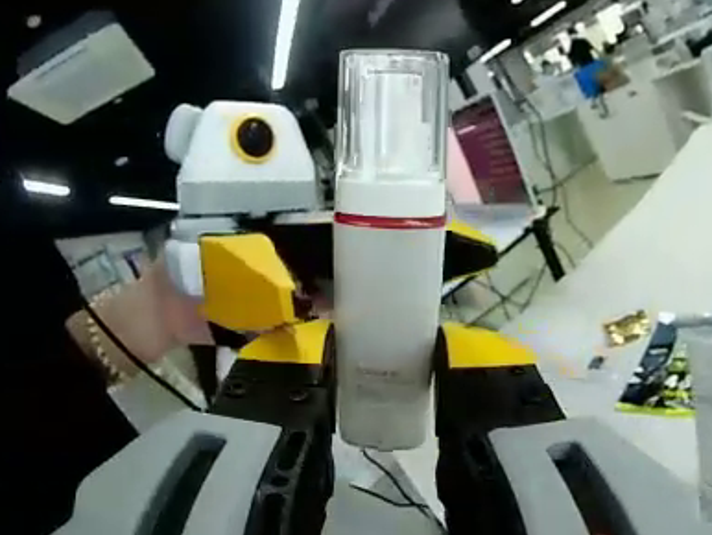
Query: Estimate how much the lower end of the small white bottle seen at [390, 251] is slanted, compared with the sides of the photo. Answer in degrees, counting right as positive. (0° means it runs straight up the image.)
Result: -3
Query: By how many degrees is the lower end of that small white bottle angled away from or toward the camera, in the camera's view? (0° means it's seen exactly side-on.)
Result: away by 23 deg
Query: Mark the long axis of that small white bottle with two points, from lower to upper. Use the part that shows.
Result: [380, 449] and [398, 50]
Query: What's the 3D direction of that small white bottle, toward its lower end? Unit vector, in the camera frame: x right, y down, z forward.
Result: (-0.02, 0.94, 0.34)
